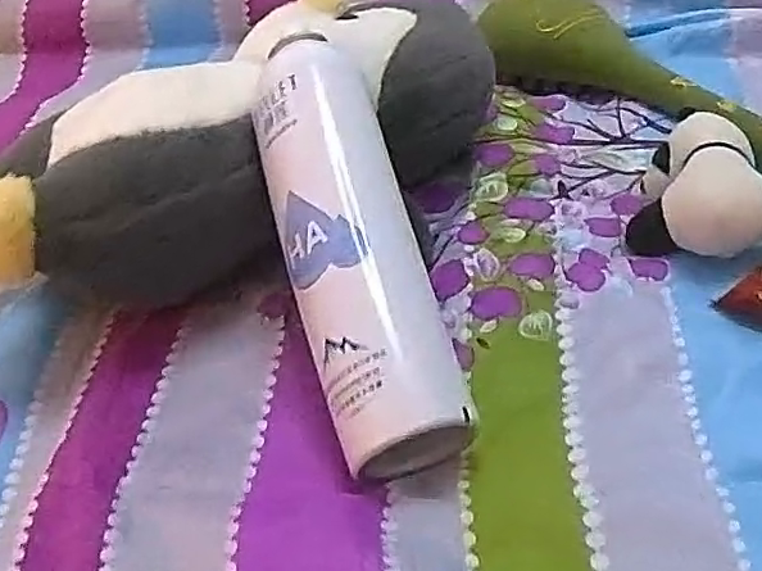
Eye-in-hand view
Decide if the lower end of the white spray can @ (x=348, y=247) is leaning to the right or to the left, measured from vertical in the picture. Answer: right
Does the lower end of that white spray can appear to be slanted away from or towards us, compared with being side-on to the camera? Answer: towards
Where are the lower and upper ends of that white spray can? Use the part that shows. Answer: (x=420, y=473) and (x=292, y=19)
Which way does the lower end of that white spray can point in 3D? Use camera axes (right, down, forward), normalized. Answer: x=0.28, y=0.85, z=-0.45
